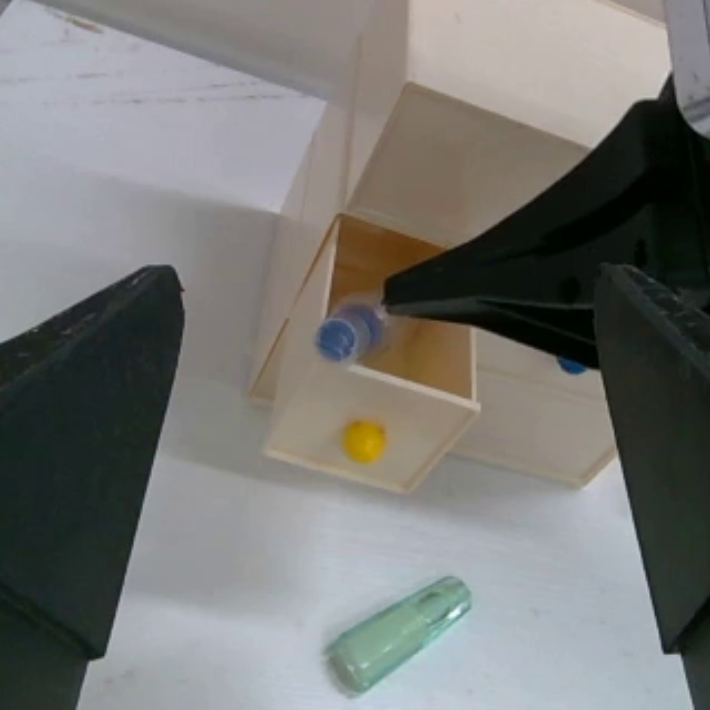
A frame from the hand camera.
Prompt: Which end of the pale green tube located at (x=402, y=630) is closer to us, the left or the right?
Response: Left.

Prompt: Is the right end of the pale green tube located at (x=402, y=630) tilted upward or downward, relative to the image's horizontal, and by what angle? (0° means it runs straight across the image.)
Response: Up by 33°.

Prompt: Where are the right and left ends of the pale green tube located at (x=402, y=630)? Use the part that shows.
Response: (x=467, y=588) and (x=335, y=674)

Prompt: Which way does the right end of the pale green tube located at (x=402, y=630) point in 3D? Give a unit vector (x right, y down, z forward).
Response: [0.76, -0.25, 0.60]

